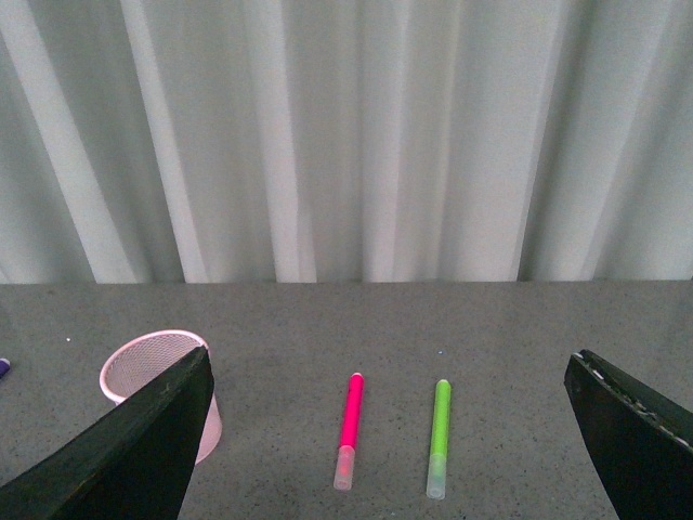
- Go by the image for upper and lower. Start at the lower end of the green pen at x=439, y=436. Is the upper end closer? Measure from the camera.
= no
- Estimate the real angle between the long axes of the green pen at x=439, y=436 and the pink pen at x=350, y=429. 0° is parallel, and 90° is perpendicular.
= 7 degrees
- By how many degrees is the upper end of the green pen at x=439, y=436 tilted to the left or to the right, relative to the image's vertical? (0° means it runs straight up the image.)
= right by 5 degrees
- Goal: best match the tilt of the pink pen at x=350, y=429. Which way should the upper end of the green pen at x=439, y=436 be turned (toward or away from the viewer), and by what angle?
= turn it toward the viewer by 2 degrees
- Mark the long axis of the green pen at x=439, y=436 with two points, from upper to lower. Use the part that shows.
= x=444, y=379 and x=434, y=499
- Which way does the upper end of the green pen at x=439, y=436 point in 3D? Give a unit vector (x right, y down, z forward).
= [0.24, -0.52, 0.82]
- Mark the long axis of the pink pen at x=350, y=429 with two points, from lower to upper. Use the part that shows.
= x=342, y=490 and x=357, y=373
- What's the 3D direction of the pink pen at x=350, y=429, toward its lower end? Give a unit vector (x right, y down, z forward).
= [-0.12, 0.55, -0.83]
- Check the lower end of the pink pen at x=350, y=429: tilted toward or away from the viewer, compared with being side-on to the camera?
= toward
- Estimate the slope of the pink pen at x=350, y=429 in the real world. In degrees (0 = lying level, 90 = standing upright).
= 4 degrees
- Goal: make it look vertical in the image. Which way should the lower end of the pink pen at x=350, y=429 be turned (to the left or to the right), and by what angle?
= turn it right by 8 degrees
